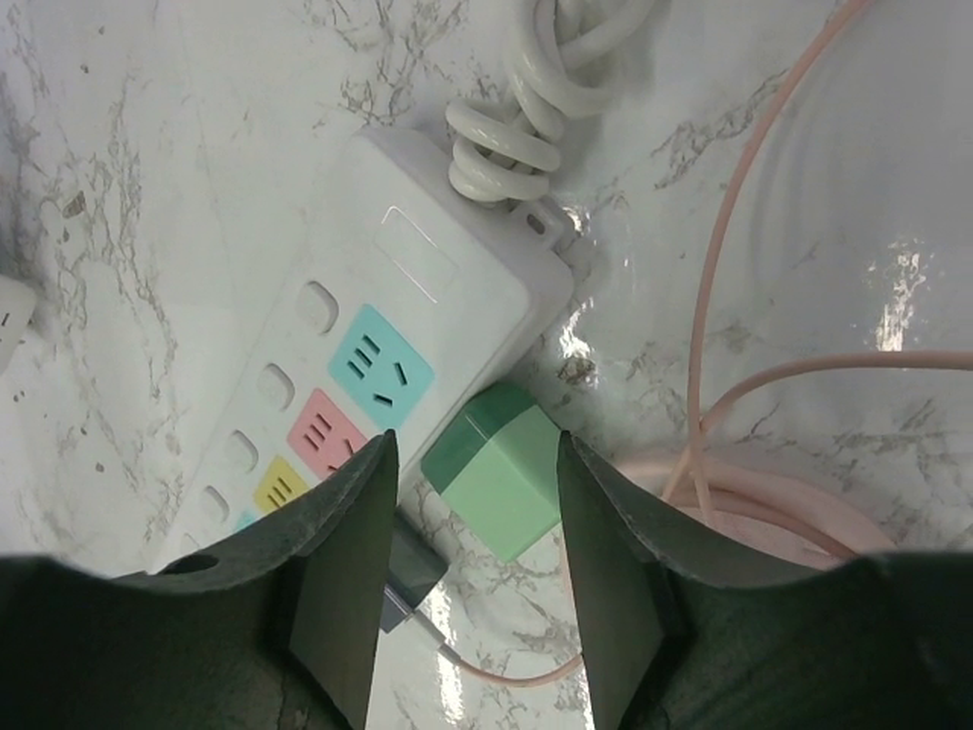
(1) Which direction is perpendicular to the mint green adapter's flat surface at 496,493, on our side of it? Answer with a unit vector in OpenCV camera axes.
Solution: [-0.49, 0.32, -0.81]
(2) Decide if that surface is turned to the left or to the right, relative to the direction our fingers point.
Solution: to the left
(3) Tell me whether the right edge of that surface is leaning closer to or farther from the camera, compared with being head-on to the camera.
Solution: closer to the camera
